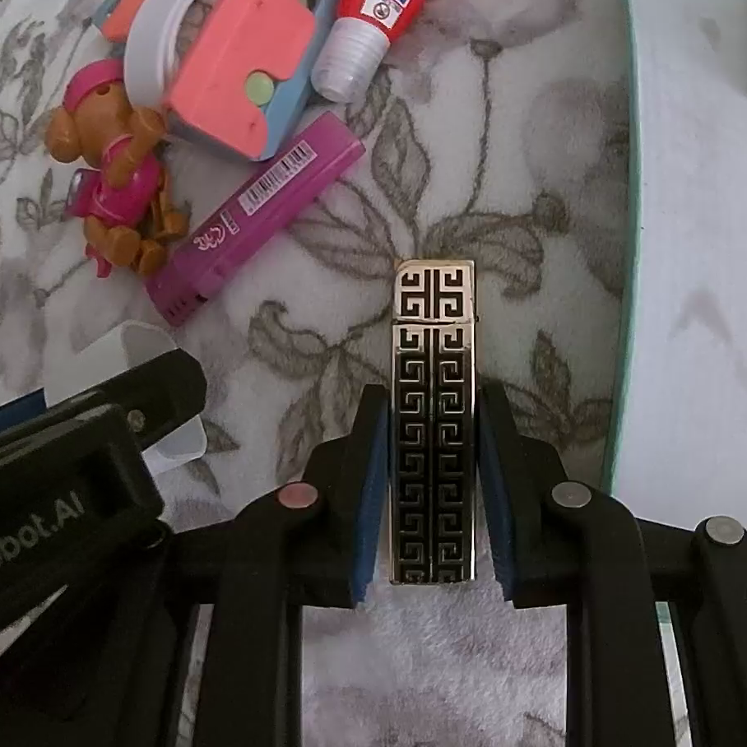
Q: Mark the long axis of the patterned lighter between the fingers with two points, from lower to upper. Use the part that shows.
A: (432, 584) and (433, 260)
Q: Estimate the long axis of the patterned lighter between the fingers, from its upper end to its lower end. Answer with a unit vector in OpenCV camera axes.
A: x=-0.01, y=1.00, z=0.03
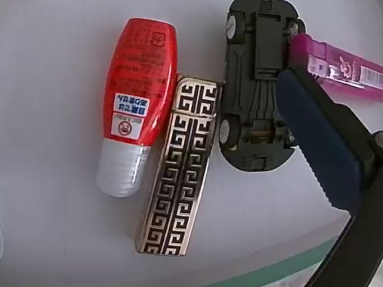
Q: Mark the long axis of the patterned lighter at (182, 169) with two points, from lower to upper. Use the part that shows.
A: (158, 257) and (202, 79)
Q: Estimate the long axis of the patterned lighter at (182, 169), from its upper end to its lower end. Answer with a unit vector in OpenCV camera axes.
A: x=-0.20, y=0.98, z=0.05
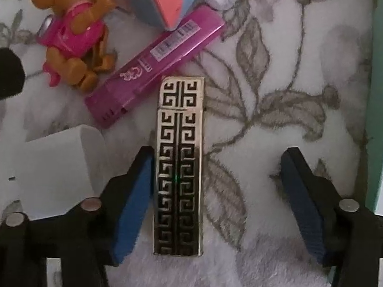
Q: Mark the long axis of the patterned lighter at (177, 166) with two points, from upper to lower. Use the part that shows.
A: (182, 76) and (175, 256)
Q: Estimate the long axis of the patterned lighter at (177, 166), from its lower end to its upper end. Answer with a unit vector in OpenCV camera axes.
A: x=0.04, y=-1.00, z=0.09
